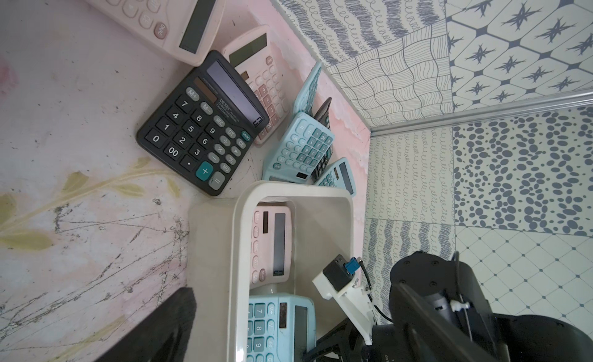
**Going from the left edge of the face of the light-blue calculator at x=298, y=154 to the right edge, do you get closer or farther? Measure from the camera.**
Farther.

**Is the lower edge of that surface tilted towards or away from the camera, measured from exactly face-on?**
Away.

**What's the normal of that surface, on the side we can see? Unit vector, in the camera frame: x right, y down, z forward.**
x=0.56, y=0.60, z=-0.57

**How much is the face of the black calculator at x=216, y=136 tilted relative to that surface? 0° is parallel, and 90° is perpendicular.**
32°.

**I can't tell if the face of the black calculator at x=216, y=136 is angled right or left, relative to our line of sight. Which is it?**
Right.

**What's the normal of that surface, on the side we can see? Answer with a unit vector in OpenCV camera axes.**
x=0.74, y=0.09, z=-0.66

